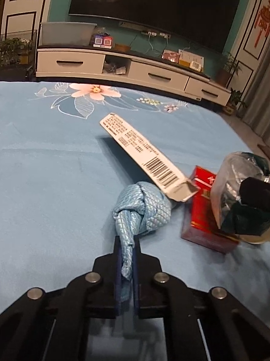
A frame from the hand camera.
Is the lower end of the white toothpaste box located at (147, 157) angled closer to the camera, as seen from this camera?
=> Yes.
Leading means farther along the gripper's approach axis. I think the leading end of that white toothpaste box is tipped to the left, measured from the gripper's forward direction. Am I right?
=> Yes.
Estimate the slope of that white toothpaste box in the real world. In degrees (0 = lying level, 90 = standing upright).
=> 5°.
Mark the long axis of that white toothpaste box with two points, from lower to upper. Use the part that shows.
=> (188, 200) and (104, 116)
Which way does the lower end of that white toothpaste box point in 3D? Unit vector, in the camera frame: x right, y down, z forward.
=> x=0.53, y=0.64, z=-0.56
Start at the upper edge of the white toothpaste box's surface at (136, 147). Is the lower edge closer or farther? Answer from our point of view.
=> Closer.
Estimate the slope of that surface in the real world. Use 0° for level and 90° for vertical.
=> 30°.
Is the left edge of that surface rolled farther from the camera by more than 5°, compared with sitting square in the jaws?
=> Yes.
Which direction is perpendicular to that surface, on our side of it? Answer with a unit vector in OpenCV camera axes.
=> x=-0.23, y=-0.54, z=-0.81
